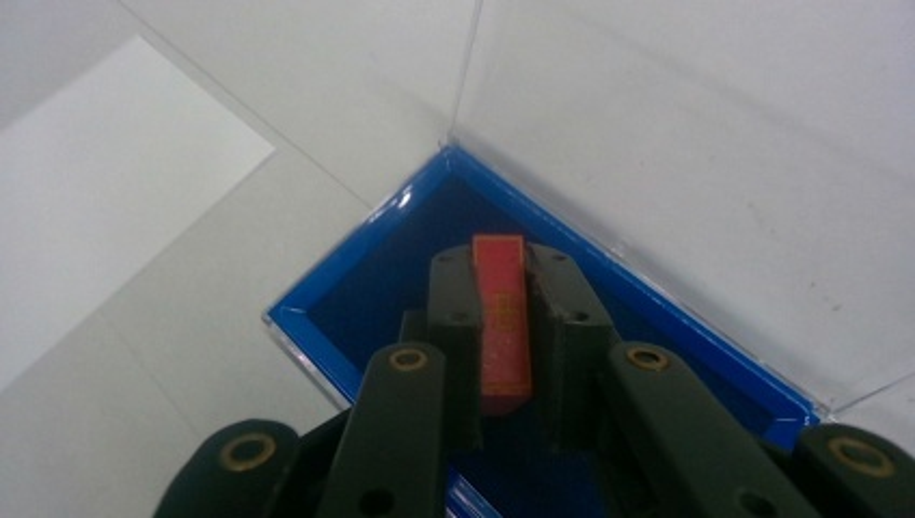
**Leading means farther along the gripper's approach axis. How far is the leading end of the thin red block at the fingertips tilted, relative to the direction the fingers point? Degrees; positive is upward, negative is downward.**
44

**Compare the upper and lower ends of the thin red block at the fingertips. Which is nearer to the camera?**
Lower.

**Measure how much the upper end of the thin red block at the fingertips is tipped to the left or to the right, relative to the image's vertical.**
1 degree left.

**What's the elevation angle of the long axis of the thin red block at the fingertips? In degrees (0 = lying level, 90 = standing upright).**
5 degrees.

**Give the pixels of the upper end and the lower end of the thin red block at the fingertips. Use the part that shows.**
(503, 233) and (507, 413)

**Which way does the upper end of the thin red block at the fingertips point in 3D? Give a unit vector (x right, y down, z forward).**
[0.02, -0.89, 0.46]

